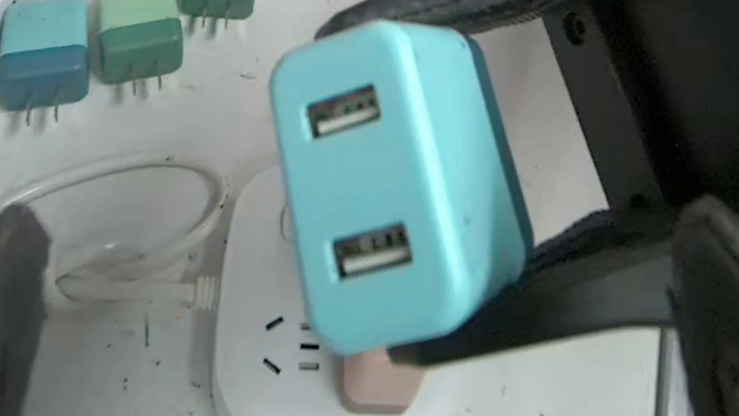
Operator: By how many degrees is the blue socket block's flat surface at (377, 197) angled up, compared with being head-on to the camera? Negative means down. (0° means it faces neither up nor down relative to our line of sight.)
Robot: -13
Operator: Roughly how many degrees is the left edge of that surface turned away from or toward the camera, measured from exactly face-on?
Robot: 15° away
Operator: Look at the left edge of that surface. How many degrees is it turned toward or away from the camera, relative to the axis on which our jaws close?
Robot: 17° away
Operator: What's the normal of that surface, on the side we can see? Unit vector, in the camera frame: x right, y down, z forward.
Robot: (-0.26, 0.22, -0.94)
